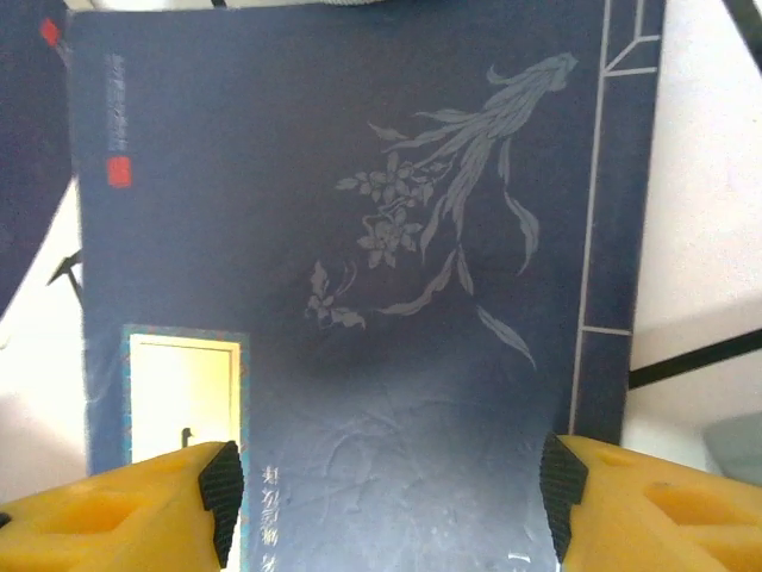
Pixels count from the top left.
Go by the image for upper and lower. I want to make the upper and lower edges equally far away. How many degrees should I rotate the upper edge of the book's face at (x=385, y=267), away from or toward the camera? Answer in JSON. {"turn": "away", "degrees": 3}
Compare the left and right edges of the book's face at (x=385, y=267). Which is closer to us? right
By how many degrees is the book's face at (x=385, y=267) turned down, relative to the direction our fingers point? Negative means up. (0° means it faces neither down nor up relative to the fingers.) -20
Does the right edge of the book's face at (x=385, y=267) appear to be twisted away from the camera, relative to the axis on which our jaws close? no
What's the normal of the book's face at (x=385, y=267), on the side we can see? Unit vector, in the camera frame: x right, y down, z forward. x=-0.22, y=0.10, z=-0.97
